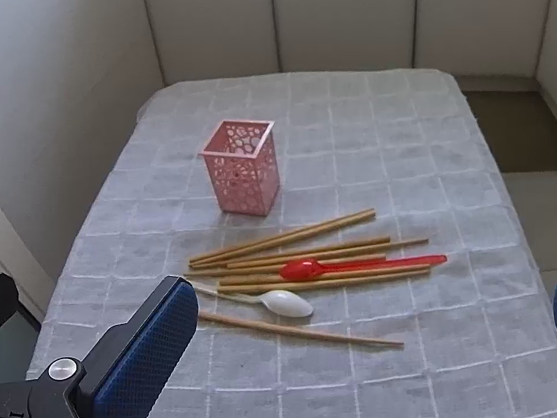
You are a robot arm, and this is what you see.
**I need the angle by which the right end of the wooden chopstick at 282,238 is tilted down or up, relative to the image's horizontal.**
Up by 15°

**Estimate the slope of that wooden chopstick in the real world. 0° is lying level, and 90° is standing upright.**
0°

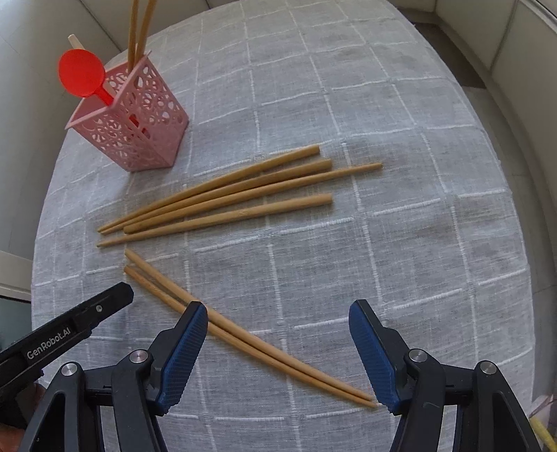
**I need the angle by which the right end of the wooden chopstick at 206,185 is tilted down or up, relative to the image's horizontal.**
Up by 20°

